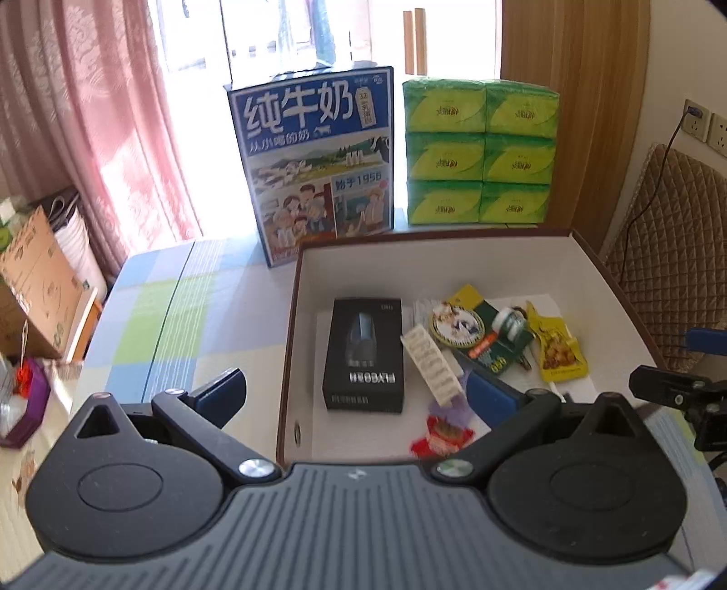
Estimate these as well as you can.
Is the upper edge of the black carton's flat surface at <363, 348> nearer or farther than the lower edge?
farther
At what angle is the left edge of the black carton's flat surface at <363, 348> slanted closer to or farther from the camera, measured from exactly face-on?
farther by 2 deg
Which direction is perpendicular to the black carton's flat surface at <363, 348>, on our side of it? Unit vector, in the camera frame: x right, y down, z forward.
x=-0.03, y=-0.70, z=-0.71
